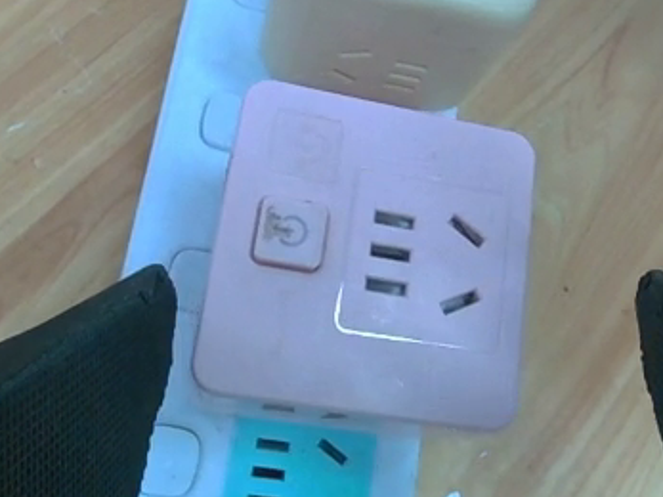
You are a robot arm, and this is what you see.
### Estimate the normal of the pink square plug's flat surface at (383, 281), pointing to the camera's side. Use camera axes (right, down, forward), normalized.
(0.17, -0.21, -0.96)

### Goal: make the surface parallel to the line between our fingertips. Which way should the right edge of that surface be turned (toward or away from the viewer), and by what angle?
Turn it 15° toward the viewer.

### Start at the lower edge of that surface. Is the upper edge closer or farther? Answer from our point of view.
Farther.

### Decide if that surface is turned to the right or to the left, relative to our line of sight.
Right.

